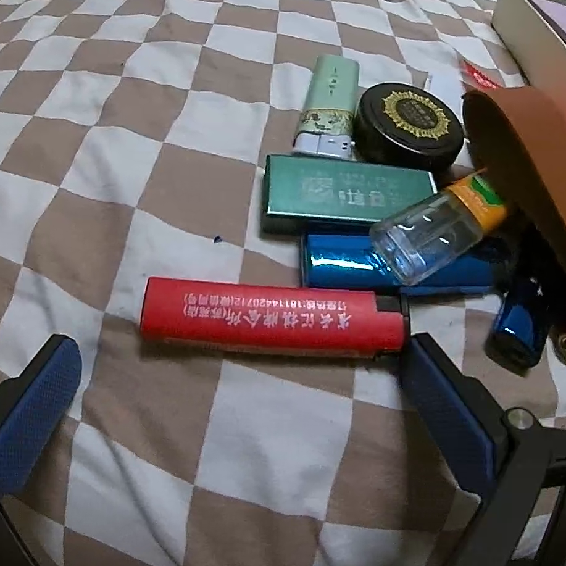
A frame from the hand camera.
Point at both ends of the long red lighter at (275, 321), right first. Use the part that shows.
(409, 326) and (141, 309)
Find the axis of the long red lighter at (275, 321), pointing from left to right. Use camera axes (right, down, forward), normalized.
[0.99, 0.07, 0.07]
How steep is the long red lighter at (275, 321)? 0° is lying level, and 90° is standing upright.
1 degree
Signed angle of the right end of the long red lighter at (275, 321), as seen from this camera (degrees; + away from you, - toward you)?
4
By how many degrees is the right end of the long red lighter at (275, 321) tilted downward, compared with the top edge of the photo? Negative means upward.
4
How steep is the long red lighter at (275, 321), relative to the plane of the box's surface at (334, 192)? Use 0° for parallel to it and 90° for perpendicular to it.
1 degree
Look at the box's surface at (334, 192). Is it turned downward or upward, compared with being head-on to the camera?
Up
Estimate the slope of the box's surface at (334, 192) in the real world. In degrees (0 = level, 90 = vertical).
1 degree
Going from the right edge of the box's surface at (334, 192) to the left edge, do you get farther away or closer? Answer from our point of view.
Closer
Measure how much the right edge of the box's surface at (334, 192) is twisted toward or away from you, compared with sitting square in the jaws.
Toward by 3 degrees
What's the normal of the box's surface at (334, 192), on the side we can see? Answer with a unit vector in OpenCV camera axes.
[0.08, -0.39, -0.92]
